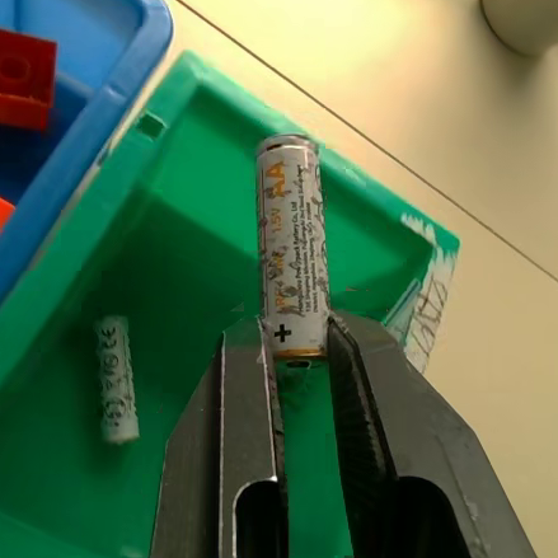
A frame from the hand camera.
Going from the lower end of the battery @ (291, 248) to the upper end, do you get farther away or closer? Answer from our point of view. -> farther away
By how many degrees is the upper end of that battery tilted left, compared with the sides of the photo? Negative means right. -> 4
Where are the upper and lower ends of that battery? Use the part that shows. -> (284, 134) and (298, 358)
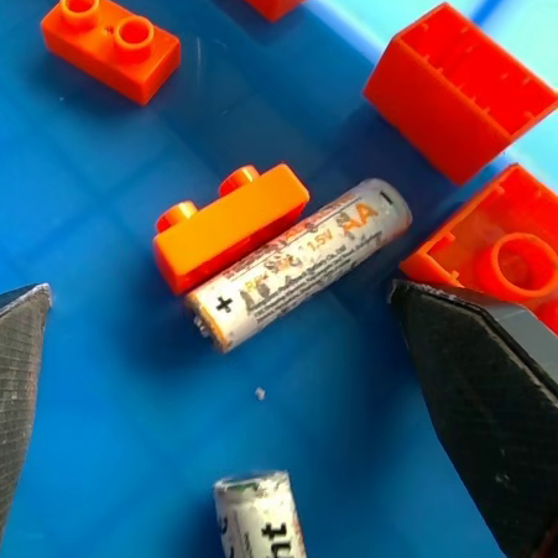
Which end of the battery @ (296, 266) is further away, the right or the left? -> right
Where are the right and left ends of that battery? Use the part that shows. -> (400, 194) and (201, 331)
